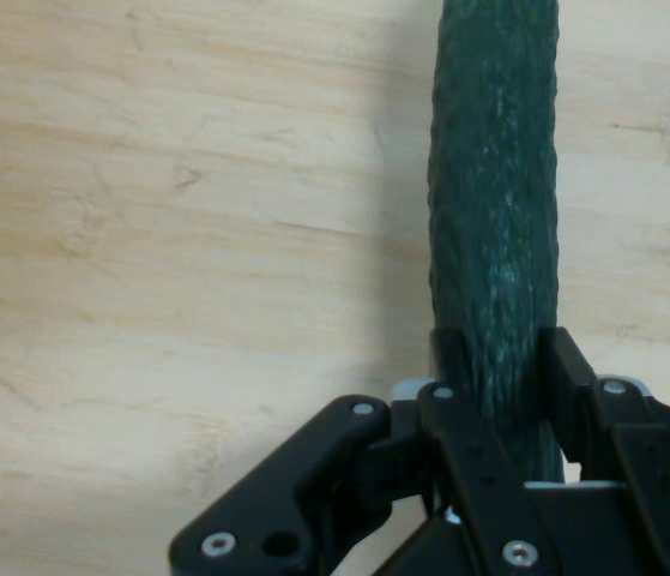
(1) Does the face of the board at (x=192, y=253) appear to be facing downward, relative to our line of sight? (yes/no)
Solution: no
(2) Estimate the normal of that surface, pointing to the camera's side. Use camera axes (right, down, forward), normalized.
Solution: x=0.03, y=-0.37, z=-0.93
